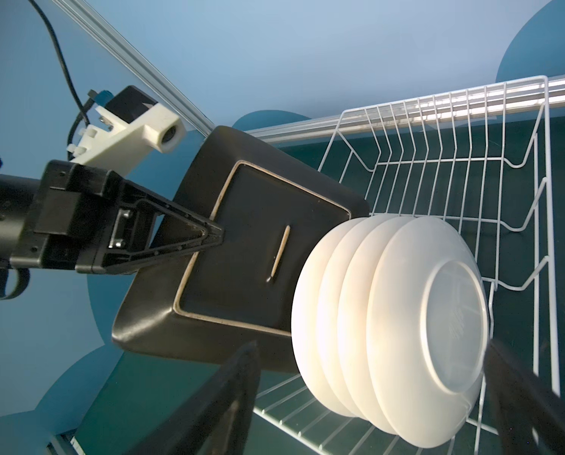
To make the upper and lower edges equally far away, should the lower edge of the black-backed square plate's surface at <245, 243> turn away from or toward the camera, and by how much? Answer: Turn it 6° away from the camera
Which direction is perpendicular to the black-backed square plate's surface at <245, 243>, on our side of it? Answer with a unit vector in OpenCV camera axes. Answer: [0.21, -0.15, -0.96]
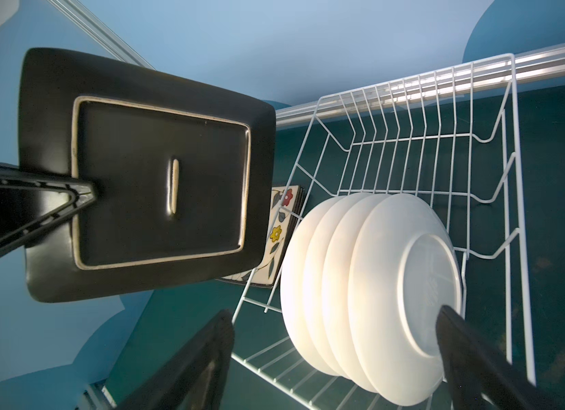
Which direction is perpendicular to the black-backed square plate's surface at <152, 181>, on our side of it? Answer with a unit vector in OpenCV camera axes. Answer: [0.34, 0.10, -0.94]
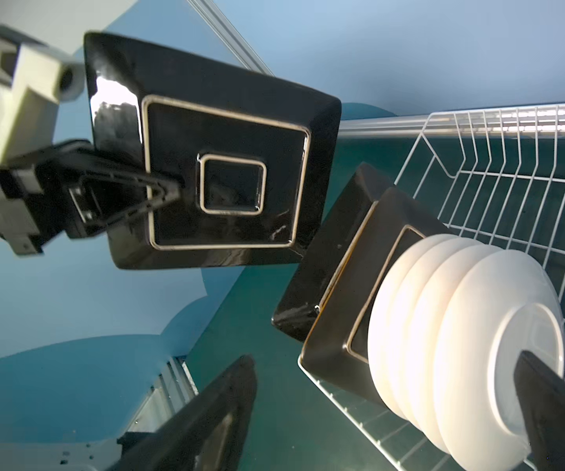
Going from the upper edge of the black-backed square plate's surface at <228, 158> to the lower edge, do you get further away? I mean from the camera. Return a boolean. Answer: True
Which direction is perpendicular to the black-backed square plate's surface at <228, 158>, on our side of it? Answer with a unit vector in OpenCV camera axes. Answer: [0.13, 0.43, -0.89]
